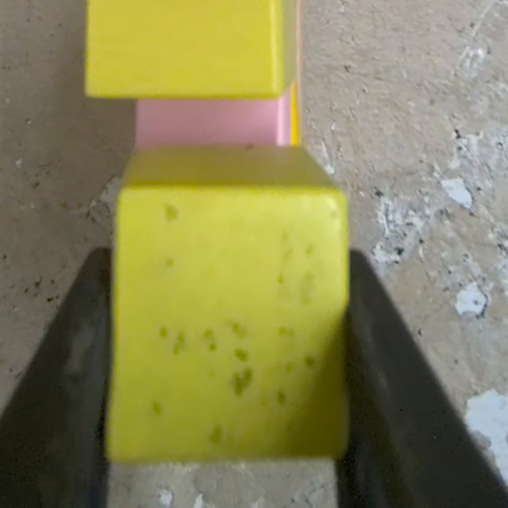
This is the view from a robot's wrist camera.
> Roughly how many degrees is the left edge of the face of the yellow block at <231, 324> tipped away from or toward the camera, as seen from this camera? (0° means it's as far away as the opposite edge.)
1° toward the camera
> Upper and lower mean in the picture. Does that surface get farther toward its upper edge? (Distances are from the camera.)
no
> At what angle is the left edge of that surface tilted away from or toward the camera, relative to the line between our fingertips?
0°
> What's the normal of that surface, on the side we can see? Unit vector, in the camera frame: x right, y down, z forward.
x=0.05, y=0.32, z=-0.95
